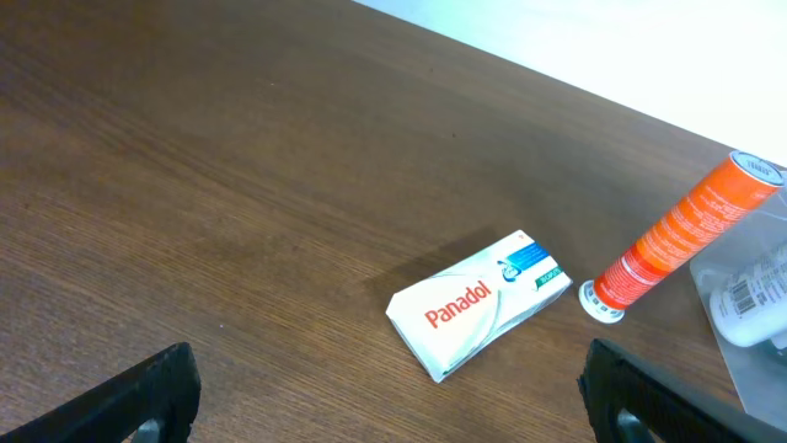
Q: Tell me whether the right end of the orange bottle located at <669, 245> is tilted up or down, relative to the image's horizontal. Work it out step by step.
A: Ends: right <769, 164>; left <587, 312>
Result: Up
